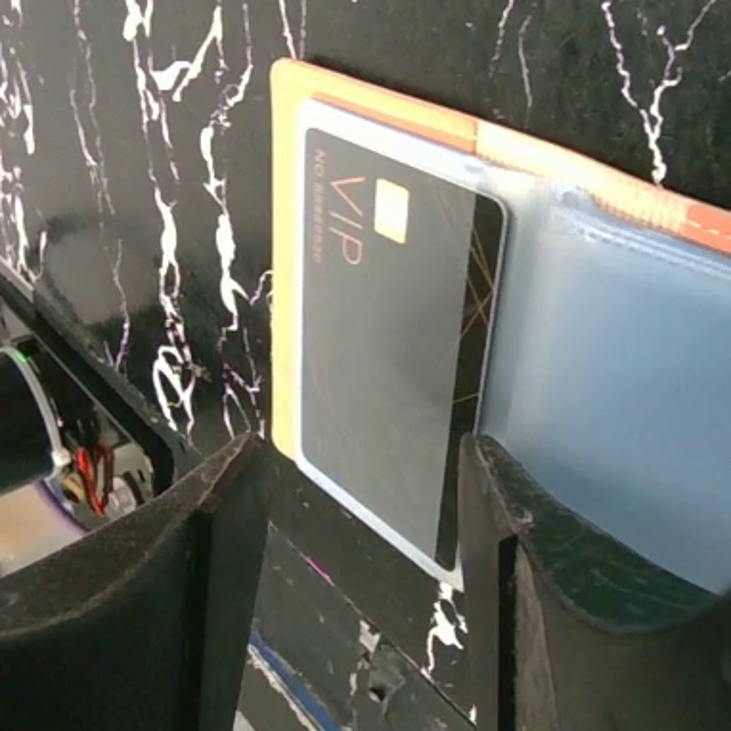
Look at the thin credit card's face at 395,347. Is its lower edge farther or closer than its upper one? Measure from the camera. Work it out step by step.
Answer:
Normal (right, down, forward): x=-0.76, y=0.30, z=-0.58
Result: farther
